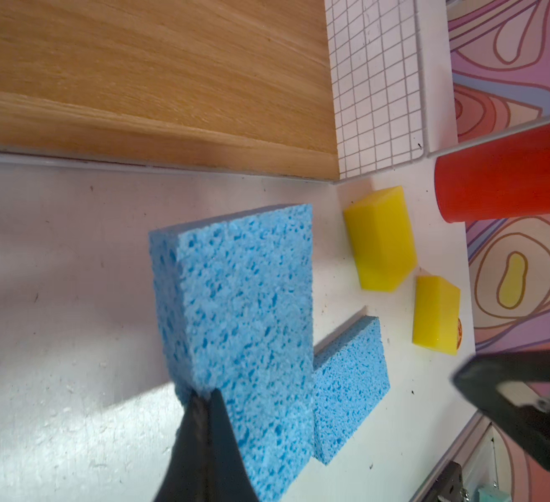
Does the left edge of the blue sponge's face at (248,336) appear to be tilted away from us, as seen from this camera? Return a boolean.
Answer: false
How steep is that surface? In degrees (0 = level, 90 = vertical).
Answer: 9°
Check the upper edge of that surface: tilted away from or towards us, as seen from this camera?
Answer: towards
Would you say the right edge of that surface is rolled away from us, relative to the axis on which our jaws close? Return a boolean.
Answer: true
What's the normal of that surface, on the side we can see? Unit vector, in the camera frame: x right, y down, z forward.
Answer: (0.79, 0.10, -0.60)
